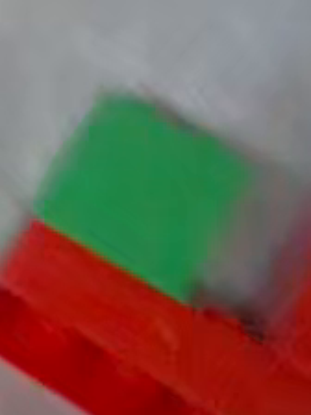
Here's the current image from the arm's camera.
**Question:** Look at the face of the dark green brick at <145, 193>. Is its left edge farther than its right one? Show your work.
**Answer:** Normal (right, down, forward): x=0.40, y=-0.46, z=-0.79
Result: no

